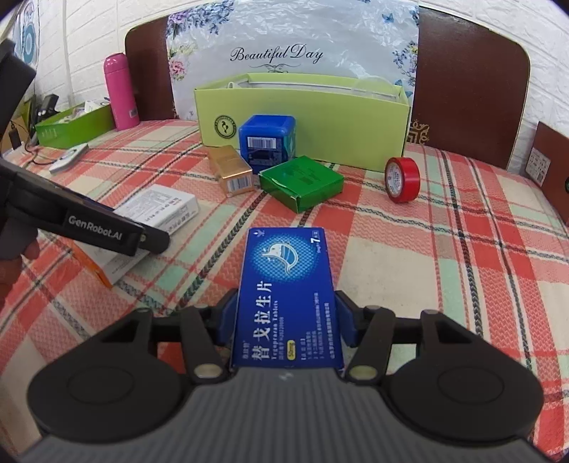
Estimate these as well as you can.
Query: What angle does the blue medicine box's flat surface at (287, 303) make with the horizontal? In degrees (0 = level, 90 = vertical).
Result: 1°
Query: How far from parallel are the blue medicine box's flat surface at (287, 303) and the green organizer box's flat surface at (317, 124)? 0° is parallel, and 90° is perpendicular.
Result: 87°
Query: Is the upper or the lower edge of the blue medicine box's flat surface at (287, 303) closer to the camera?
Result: Lower
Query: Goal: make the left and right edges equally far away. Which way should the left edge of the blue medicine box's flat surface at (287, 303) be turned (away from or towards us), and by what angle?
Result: Turn it 1° away from us
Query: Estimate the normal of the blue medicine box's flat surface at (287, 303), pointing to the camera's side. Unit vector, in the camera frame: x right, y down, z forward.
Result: (0.01, -0.76, -0.65)
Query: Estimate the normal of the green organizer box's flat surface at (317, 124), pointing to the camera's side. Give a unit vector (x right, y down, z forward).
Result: (-0.35, 0.64, -0.68)
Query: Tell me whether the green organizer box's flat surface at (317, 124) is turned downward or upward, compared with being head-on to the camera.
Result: Down
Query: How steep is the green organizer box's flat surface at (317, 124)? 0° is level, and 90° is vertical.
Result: 88°
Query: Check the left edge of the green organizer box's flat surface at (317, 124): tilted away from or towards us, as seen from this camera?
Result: Away
